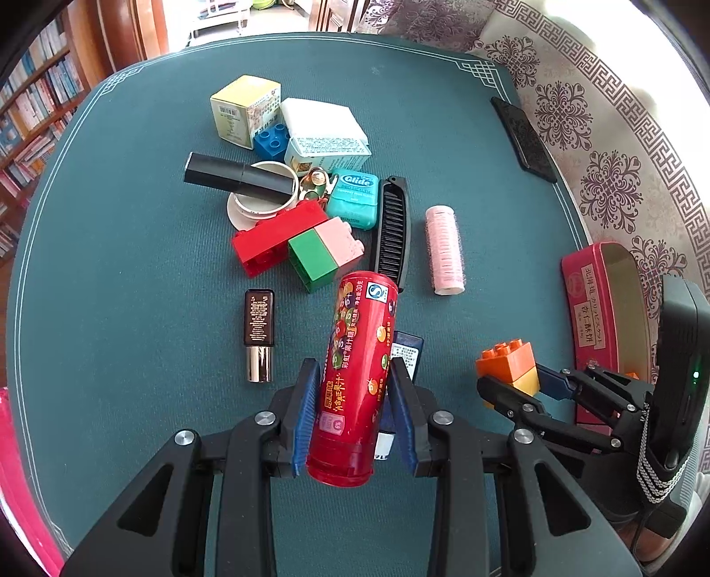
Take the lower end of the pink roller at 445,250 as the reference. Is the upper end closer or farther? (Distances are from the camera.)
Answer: farther
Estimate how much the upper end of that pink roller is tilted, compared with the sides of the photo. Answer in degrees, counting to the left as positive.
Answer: 10
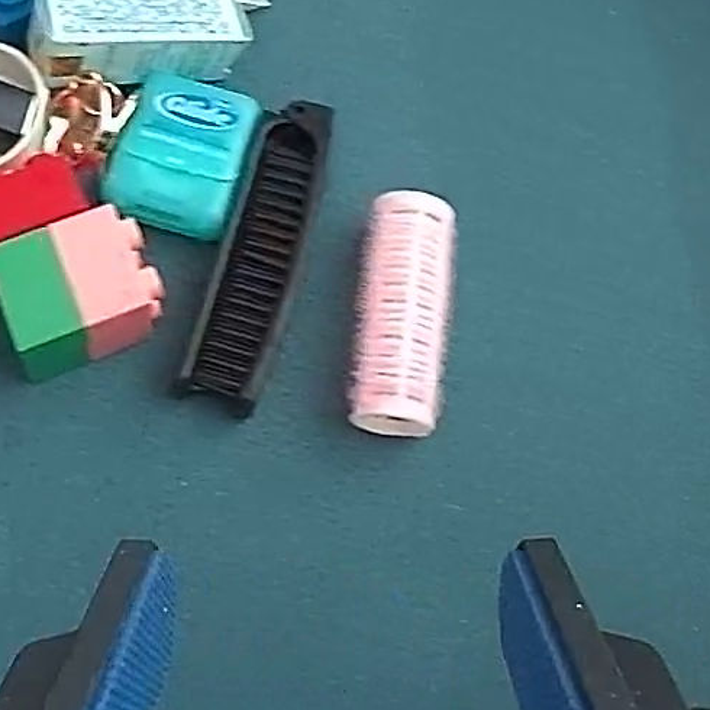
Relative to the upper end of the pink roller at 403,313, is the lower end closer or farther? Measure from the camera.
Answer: closer
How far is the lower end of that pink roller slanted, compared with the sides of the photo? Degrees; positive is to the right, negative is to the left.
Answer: -4
